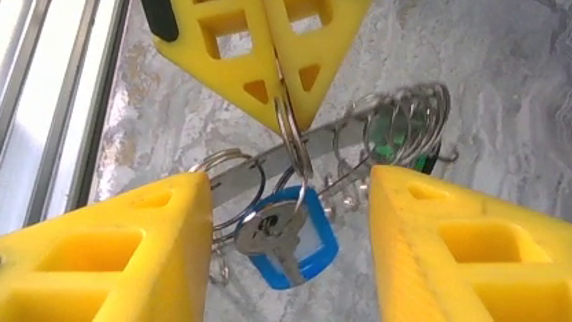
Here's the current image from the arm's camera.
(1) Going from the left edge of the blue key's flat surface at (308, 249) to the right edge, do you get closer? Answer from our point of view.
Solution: No
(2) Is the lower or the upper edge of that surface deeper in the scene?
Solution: Lower
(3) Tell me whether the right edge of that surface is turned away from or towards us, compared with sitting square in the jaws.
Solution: Away
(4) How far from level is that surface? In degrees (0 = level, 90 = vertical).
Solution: 57 degrees
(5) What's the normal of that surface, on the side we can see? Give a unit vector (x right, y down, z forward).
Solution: x=0.30, y=0.60, z=-0.74
